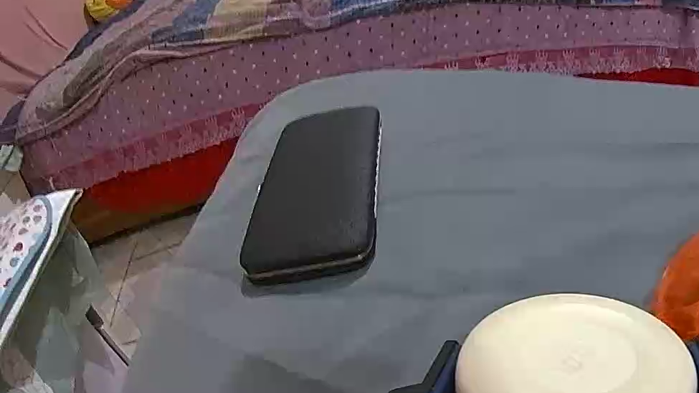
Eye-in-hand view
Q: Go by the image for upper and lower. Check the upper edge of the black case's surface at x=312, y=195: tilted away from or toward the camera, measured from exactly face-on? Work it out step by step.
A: Normal (right, down, forward): [-0.23, -0.76, -0.61]
Result: Away from the camera.
